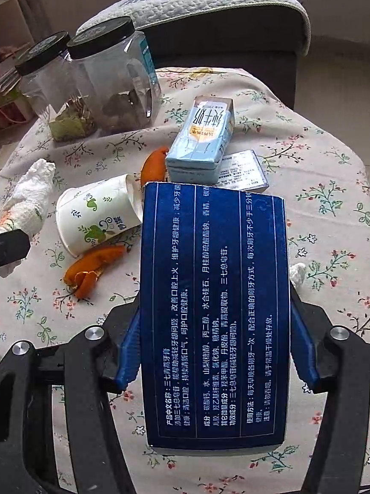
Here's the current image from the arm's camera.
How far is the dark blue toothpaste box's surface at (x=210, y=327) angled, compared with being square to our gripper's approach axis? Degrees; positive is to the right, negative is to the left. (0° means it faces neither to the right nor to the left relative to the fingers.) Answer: 8
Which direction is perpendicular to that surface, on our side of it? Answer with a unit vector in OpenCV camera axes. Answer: x=-0.01, y=-0.16, z=-0.99
